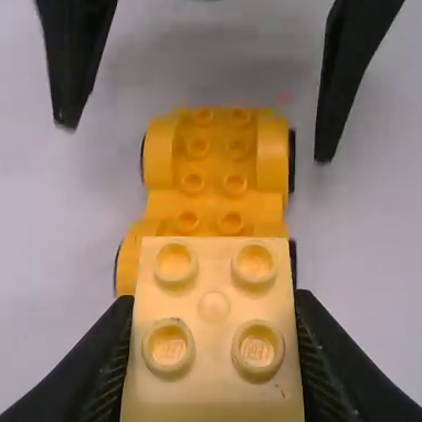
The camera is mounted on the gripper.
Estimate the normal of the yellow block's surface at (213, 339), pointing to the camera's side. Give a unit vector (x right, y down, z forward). x=-0.04, y=-0.50, z=-0.87
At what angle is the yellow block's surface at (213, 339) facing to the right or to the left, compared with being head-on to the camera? 2° to the left.
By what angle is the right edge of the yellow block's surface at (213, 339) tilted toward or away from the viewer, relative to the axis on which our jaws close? 1° toward the viewer.
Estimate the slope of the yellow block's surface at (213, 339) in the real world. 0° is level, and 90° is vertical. 5°.
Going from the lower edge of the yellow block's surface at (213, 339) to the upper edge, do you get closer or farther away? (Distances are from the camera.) Farther away.
